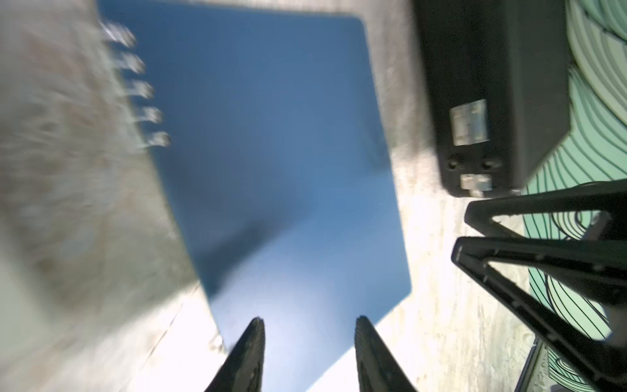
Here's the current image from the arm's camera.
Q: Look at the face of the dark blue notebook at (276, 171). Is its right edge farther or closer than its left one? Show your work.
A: Normal (right, down, forward): x=0.54, y=0.04, z=-0.84
Result: Farther
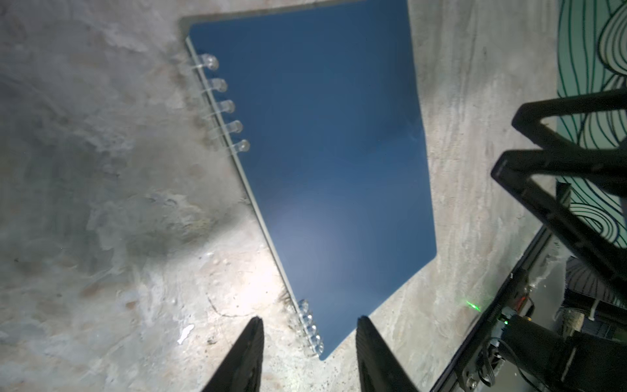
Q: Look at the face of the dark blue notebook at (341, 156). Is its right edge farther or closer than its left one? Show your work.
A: Normal (right, down, forward): x=0.49, y=0.15, z=-0.86
Result: Farther
